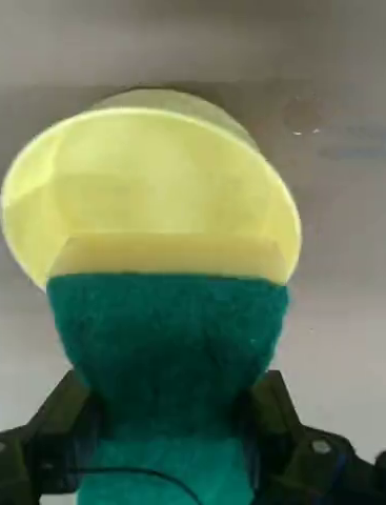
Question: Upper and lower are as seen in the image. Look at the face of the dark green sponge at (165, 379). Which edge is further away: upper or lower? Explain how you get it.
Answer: Normal (right, down, forward): (-0.01, 0.37, -0.93)
Result: The lower edge.

